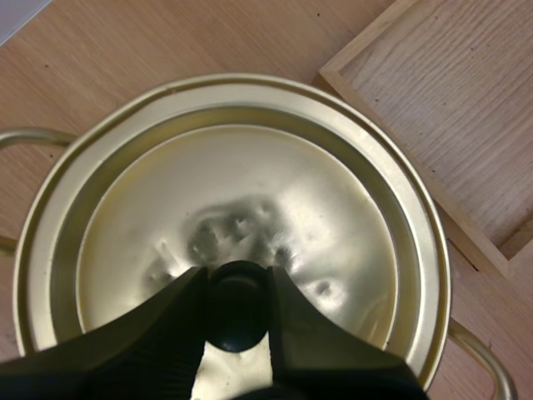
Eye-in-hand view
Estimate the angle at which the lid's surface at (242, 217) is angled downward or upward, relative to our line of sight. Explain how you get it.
Normal (right, down, forward): x=0.02, y=0.03, z=-1.00
Result: 5 degrees downward.
